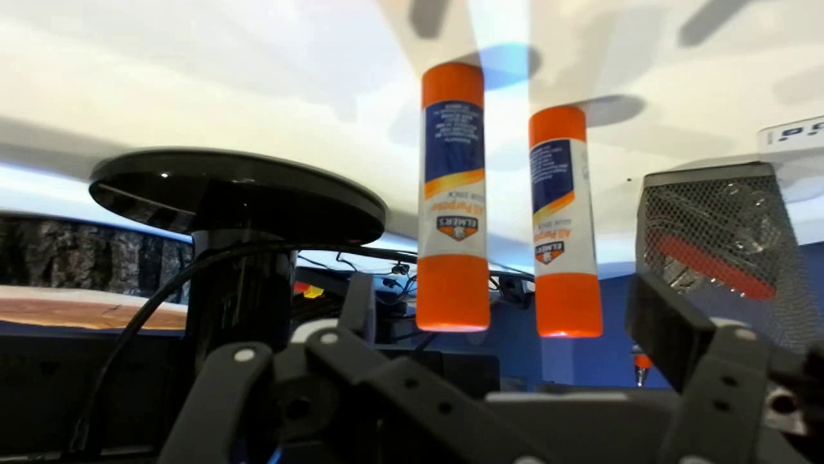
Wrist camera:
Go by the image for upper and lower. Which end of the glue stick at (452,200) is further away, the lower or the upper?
Upper.
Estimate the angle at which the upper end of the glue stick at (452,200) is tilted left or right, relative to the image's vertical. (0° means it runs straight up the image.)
0 degrees.
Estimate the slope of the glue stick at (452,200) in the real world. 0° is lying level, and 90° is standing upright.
90 degrees.
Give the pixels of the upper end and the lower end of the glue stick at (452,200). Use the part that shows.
(451,62) and (453,331)
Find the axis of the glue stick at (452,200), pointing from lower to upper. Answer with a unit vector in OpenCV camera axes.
(0.02, -0.96, 0.28)
